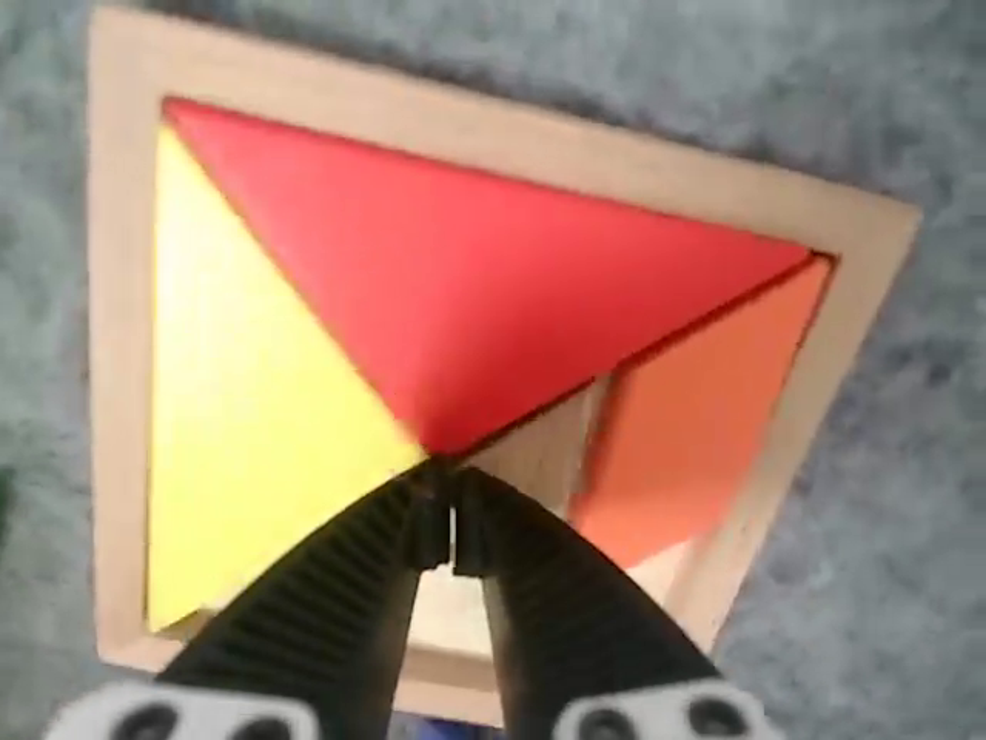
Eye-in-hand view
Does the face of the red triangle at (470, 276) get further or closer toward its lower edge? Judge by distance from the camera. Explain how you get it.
Normal (right, down, forward): x=-0.03, y=0.42, z=-0.91
Result: Further.
